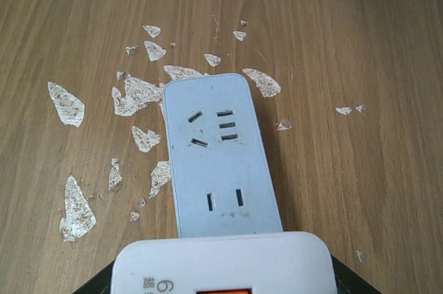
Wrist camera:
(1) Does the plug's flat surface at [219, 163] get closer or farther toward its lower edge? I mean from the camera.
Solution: Closer
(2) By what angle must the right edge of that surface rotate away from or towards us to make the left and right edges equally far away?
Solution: Turn it 1 deg towards us
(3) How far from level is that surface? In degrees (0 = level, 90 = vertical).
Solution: 1 deg
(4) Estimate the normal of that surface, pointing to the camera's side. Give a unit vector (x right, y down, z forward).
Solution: x=0.02, y=-0.40, z=-0.92
